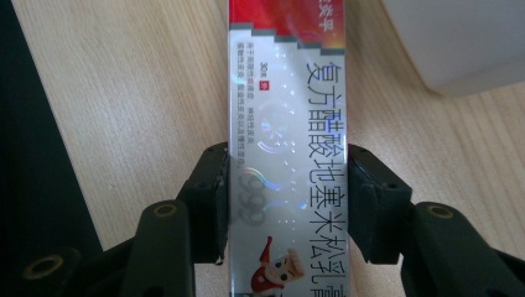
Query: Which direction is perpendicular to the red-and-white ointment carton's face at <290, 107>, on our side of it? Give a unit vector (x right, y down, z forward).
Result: [-0.08, 0.00, -1.00]
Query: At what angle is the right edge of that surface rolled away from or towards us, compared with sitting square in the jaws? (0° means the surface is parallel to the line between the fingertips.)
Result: Towards by 5°.
